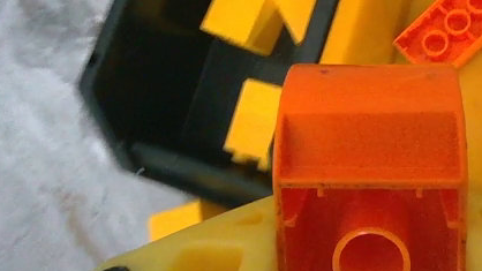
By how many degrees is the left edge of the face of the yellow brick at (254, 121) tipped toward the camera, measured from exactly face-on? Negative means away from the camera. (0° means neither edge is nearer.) -29
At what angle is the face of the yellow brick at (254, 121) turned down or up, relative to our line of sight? 7° up
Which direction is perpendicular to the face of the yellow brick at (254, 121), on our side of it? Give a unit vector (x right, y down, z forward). [-0.51, -0.08, -0.85]
